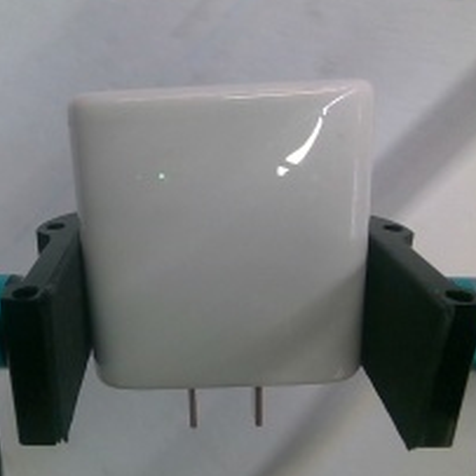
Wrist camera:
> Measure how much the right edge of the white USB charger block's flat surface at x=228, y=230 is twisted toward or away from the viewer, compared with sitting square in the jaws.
Toward by 1 degree
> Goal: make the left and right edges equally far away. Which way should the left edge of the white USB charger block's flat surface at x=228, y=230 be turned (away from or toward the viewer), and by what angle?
Turn it away from the viewer by 5 degrees
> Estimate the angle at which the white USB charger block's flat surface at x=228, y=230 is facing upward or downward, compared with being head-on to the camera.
Down by 15 degrees
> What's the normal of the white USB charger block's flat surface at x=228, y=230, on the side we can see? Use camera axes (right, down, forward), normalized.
x=0.10, y=0.27, z=-0.96
